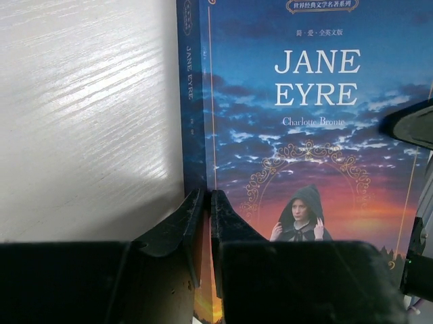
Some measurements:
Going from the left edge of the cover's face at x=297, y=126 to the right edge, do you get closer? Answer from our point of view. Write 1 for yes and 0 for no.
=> 0
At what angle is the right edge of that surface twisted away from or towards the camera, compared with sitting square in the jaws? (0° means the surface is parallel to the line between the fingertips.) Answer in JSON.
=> {"direction": "away", "degrees": 7}
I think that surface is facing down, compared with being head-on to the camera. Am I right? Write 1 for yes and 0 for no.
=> 1
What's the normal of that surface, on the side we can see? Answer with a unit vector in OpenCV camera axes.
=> (0.12, 0.31, -0.94)
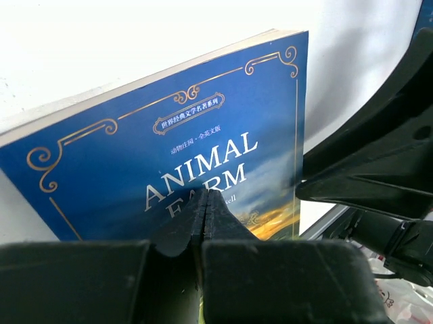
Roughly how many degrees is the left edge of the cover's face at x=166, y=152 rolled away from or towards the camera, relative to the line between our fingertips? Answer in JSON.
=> {"direction": "towards", "degrees": 33}
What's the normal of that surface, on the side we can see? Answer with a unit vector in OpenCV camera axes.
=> (0.55, 0.45, -0.71)
